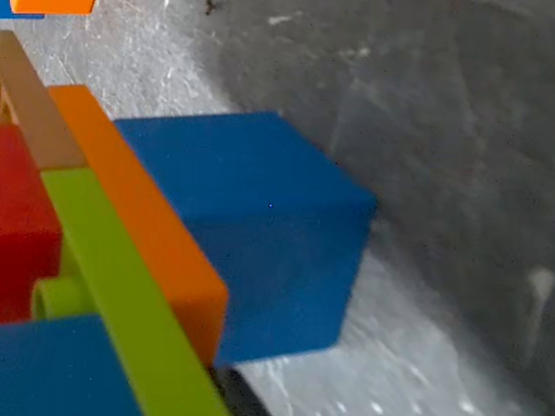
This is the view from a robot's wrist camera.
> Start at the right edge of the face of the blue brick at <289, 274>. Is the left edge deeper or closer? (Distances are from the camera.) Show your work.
Normal (right, down, forward): x=0.49, y=0.54, z=-0.69
Result: closer
